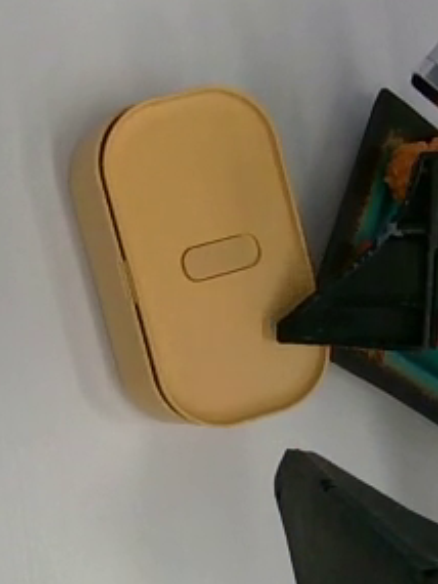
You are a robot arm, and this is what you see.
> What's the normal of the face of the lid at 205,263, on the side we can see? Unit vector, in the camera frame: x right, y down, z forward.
x=0.50, y=-0.10, z=-0.86
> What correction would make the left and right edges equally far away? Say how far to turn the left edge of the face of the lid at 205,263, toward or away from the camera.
Turn it away from the camera by 30°
